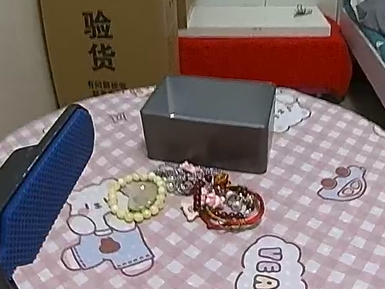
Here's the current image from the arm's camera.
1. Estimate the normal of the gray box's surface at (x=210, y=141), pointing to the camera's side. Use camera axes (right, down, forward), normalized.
(-0.27, 0.60, -0.75)
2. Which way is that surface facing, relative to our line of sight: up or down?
down
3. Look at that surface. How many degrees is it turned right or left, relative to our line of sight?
17 deg left
